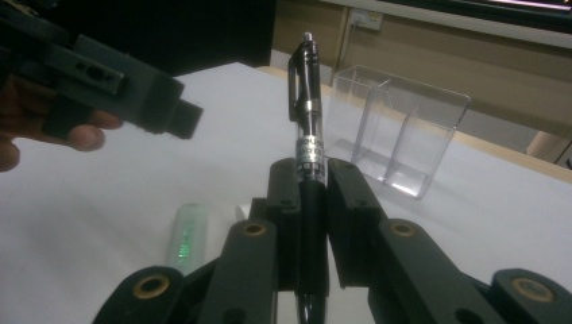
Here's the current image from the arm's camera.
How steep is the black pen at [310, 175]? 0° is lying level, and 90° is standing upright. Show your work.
Ends: upper [301, 33]; lower [318, 323]
Axis, lower to upper (right, down, forward): x=-0.01, y=-0.85, z=0.53
Up: x=0.10, y=-0.82, z=-0.56
Result: 24 degrees
